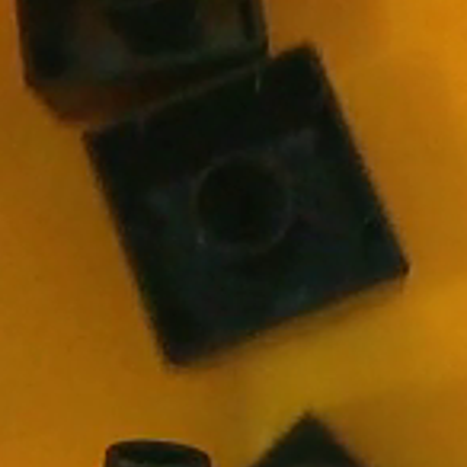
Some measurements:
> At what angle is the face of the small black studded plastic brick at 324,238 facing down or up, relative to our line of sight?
3° up
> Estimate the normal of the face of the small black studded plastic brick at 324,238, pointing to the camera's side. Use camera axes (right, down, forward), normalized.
x=0.00, y=-0.06, z=-1.00
